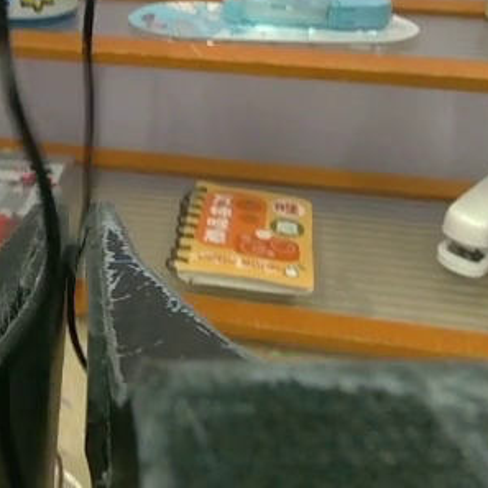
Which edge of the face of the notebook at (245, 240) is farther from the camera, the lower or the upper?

Upper.

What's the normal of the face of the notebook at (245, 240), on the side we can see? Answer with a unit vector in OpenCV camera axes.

(0.12, -0.84, -0.53)

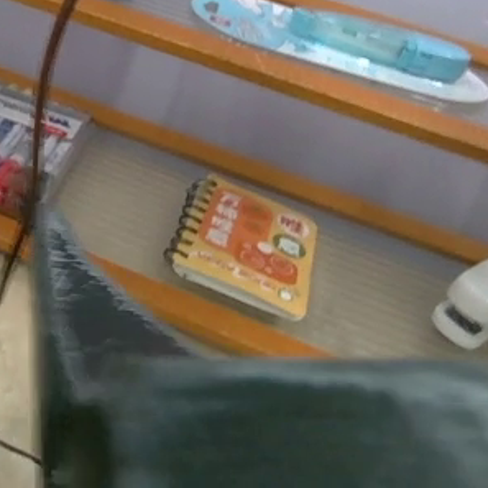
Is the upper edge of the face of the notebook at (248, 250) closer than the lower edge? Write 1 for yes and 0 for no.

0

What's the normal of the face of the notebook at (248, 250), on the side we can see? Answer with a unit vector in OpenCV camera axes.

(0.37, -0.74, -0.57)

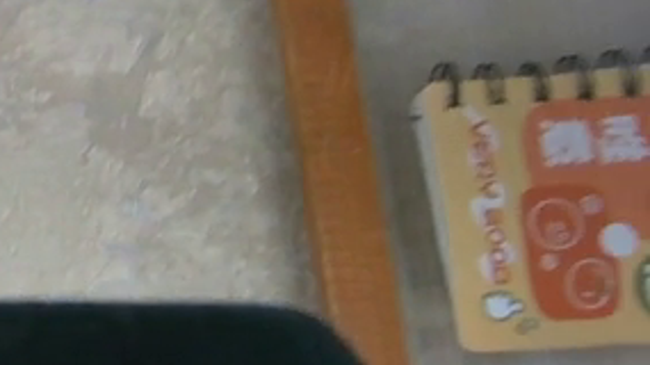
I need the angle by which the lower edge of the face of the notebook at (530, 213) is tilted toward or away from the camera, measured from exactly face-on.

Away by 2 degrees.

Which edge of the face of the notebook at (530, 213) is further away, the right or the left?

Right.

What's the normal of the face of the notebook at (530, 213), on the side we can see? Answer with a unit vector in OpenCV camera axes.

(0.45, 0.02, -0.89)

